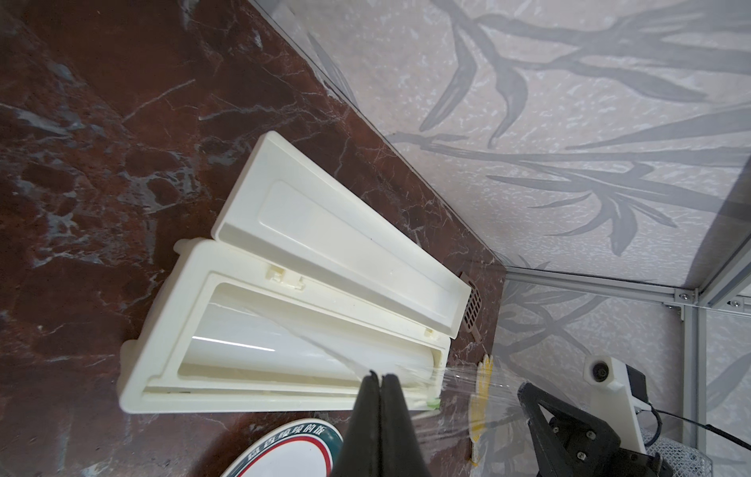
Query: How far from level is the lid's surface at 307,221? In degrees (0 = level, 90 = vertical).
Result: 7 degrees.
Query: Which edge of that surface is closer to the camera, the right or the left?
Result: The left edge.
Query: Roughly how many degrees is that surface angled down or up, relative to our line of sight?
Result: 9 degrees down.
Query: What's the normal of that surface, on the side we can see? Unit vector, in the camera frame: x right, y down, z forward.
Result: x=0.69, y=0.17, z=-0.70
